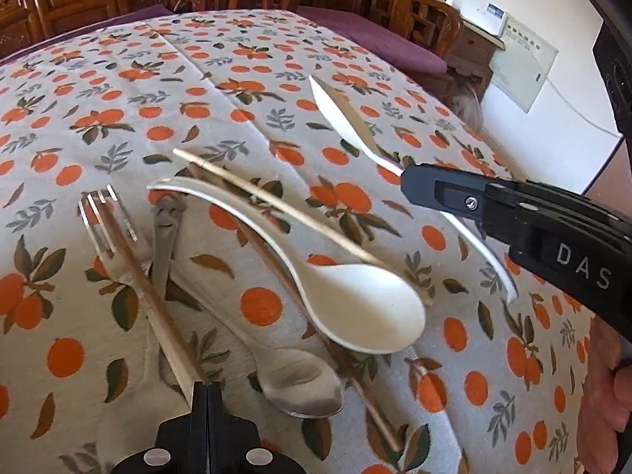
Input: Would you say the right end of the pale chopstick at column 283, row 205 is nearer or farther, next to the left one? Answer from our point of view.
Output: nearer
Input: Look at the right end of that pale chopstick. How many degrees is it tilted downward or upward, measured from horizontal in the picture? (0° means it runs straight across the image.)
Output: 30° down
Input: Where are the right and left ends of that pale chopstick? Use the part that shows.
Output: column 387, row 272 and column 172, row 150
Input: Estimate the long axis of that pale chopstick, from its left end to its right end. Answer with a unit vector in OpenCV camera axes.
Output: x=0.85, y=0.51, z=-0.14
